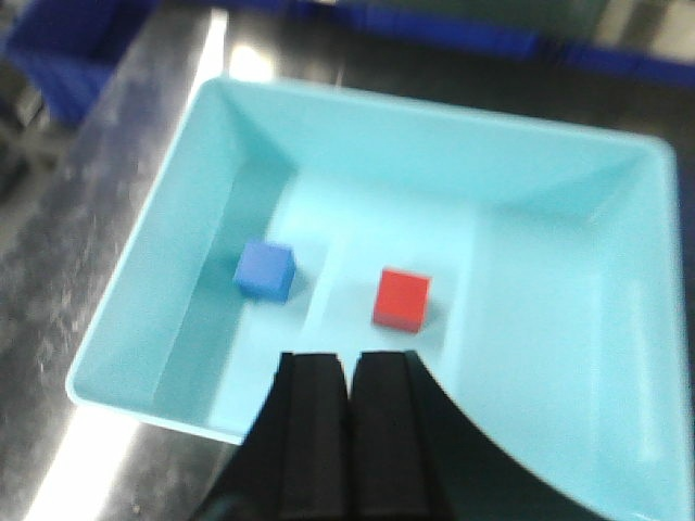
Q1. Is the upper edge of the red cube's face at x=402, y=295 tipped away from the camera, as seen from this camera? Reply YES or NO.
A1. YES

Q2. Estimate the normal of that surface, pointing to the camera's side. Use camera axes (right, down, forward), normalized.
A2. (-0.01, -0.24, -0.97)

